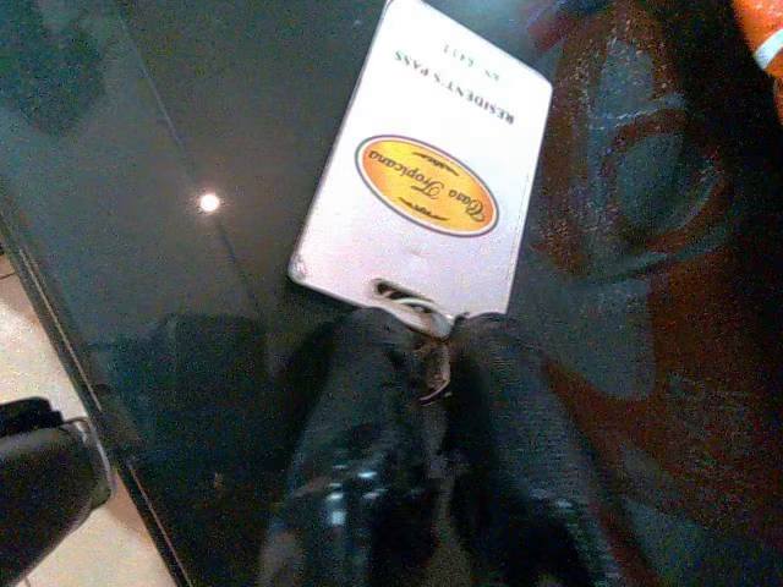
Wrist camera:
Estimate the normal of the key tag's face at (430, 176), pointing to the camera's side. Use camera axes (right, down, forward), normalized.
[0.38, -0.24, -0.89]
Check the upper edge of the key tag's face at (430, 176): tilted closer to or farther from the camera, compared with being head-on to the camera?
Farther from the camera
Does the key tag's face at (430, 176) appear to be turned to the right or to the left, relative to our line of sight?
To the right
